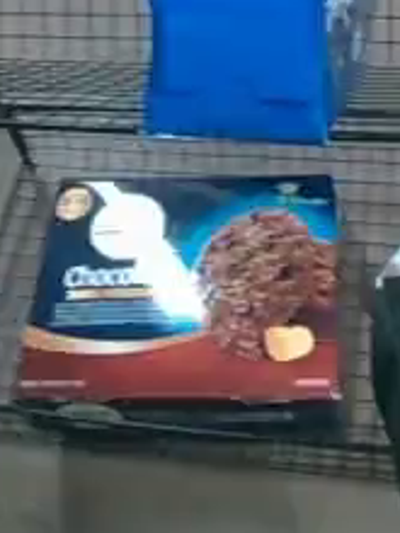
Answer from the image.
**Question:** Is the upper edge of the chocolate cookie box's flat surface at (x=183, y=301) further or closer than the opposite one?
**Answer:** further

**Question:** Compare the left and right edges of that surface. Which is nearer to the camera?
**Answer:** the right edge

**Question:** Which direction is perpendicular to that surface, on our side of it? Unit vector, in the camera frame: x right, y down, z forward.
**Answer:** [-0.18, -0.50, -0.85]

